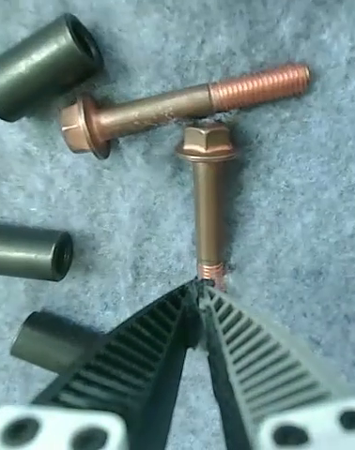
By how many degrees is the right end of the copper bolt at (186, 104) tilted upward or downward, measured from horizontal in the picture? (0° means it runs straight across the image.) Up by 13°
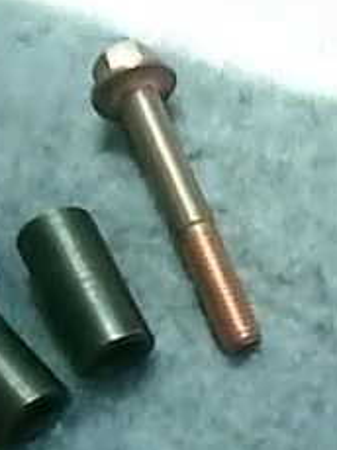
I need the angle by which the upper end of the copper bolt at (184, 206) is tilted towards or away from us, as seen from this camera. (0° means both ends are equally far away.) Away by 24°
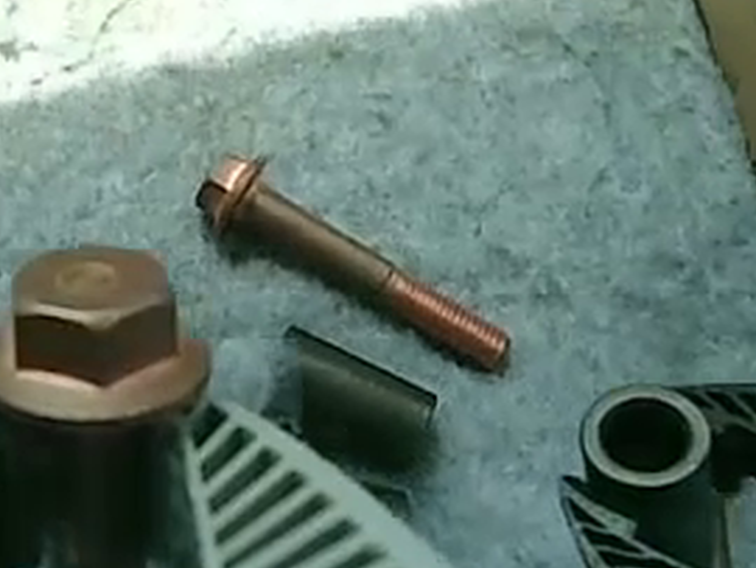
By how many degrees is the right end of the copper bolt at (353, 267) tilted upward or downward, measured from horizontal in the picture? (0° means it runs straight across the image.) Down by 31°
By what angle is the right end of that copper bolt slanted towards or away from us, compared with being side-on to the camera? Away by 2°
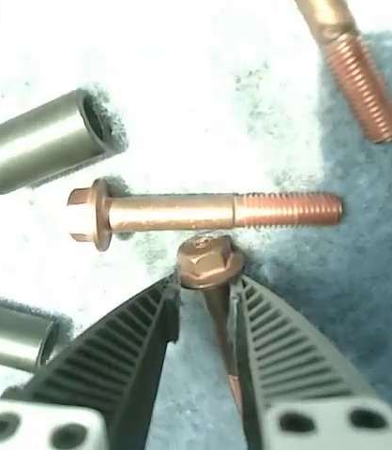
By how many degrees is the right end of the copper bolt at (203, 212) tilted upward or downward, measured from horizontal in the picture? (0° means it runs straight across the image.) Up by 2°
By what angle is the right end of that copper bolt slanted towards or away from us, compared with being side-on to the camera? Away by 2°
